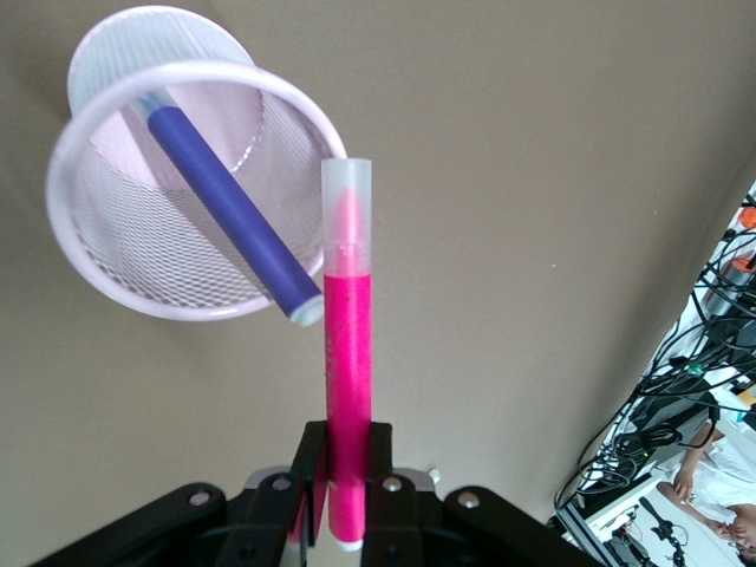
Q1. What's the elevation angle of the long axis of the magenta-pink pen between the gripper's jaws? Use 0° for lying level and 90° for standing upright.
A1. 27 degrees

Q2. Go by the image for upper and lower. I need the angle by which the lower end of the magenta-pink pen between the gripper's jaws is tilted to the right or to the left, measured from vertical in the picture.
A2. 0 degrees

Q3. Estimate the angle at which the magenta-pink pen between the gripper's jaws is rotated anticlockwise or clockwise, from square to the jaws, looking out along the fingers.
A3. clockwise by 1 degree

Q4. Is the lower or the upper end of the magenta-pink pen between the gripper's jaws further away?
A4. lower

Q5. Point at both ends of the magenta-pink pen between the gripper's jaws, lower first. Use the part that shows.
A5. [349, 550] and [346, 158]

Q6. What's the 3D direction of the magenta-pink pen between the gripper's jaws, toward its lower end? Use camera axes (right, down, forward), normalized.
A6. (-0.01, 0.98, 0.18)

